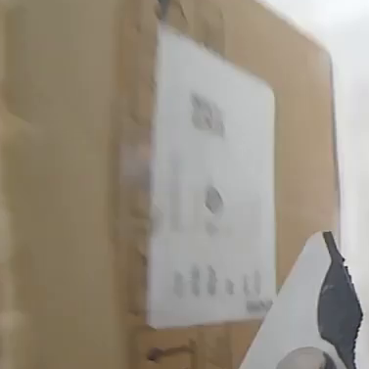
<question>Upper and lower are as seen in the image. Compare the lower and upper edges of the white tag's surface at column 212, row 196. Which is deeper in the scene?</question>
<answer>Upper</answer>
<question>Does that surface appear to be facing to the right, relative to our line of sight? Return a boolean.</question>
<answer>True</answer>
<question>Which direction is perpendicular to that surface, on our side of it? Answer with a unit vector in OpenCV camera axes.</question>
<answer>[0.76, -0.10, -0.64]</answer>
